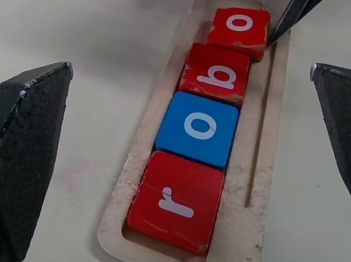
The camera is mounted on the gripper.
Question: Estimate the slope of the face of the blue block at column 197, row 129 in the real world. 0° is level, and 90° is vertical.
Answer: 2 deg

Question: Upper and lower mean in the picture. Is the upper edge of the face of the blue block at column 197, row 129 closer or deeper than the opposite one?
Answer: Deeper

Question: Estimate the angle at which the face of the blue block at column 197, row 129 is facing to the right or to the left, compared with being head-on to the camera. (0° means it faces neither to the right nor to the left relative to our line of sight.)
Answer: Right by 5 deg

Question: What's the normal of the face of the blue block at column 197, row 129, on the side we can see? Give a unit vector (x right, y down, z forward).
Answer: x=0.03, y=-0.47, z=-0.88

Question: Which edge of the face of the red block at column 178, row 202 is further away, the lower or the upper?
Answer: Upper

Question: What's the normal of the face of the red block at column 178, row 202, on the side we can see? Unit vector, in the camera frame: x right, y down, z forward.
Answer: x=0.03, y=-0.46, z=-0.89

